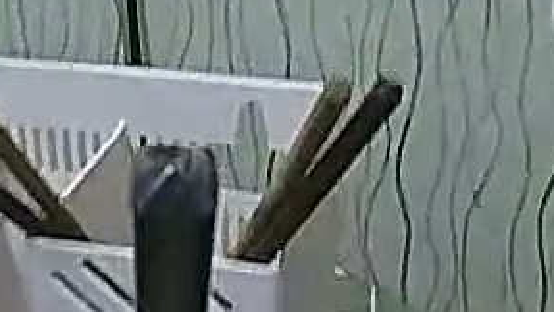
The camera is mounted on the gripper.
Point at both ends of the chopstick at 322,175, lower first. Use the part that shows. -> 247,267 and 396,83
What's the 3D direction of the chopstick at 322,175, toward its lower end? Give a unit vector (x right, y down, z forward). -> [-0.37, 0.50, 0.78]
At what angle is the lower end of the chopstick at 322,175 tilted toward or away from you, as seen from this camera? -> 52° away
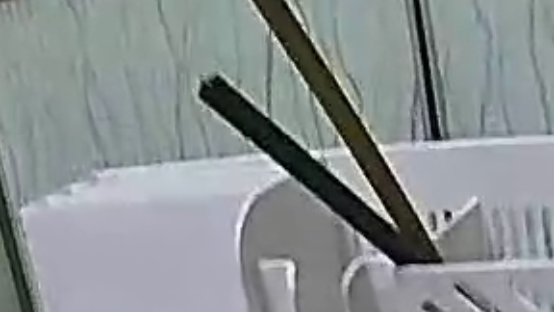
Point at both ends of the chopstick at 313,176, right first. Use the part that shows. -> 425,273 and 201,80
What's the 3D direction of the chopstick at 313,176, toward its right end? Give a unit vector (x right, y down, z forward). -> [0.72, 0.62, 0.31]
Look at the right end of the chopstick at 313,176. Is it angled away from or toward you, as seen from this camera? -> Away
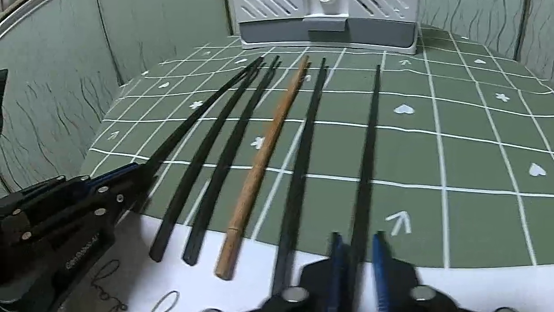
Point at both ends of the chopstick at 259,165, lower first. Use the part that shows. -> 221,278 and 309,57
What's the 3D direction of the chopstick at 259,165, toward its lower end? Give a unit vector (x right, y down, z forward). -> [-0.25, 0.68, -0.69]
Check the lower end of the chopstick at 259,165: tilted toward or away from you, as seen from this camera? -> Toward
